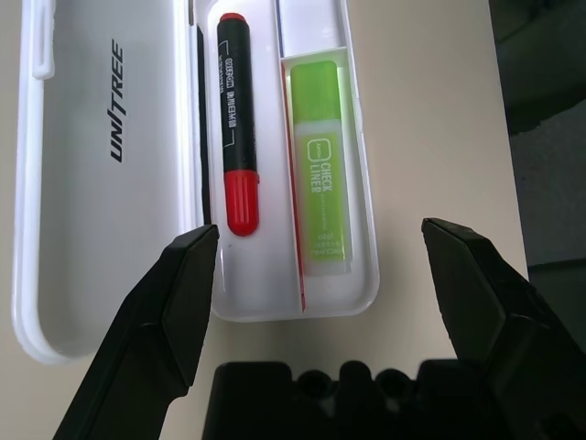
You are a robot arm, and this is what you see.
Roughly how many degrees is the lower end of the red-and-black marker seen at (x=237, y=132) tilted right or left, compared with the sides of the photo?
3° right
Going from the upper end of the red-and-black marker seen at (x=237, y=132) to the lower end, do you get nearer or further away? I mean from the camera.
nearer
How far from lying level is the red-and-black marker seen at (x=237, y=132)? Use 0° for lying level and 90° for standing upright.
1°
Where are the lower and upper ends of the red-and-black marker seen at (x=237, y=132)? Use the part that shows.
(x=243, y=236) and (x=230, y=13)
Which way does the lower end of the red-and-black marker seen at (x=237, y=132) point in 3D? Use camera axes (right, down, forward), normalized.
(0.08, 0.98, -0.16)
